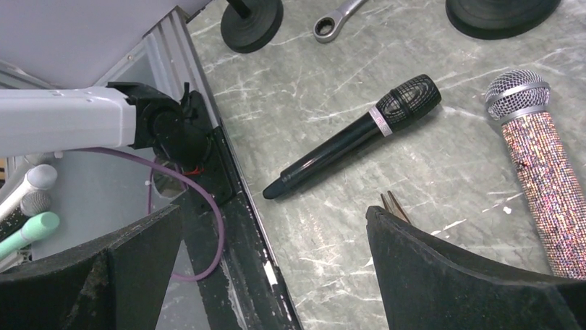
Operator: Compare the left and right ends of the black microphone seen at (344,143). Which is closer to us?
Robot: the right end
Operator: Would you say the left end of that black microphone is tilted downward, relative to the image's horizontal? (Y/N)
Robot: Y
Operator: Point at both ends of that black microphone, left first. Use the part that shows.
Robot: (261,193) and (437,87)
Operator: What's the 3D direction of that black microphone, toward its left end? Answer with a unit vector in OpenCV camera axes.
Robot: [-0.81, 0.50, 0.31]
